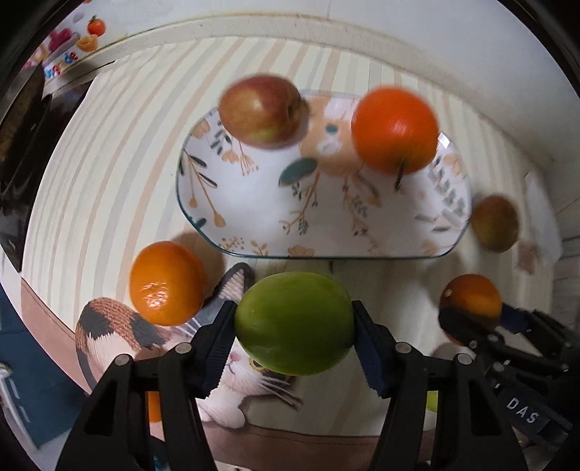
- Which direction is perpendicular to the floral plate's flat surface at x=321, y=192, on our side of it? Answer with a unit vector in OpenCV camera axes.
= (0.04, -0.19, -0.98)
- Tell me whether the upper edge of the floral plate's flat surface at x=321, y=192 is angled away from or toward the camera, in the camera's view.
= away from the camera
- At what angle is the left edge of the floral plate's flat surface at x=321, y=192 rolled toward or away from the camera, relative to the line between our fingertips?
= toward the camera by 2 degrees
